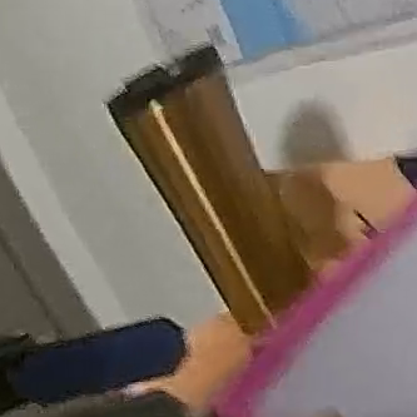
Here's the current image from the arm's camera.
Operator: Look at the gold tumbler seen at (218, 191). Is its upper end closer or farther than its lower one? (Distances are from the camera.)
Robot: closer
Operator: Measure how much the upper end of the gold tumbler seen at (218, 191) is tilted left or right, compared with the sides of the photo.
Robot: left by 27°
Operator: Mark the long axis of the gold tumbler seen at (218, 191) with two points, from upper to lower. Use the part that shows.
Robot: (156, 65) and (285, 314)
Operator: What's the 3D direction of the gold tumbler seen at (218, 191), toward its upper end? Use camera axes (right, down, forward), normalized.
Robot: [-0.47, -0.83, -0.31]
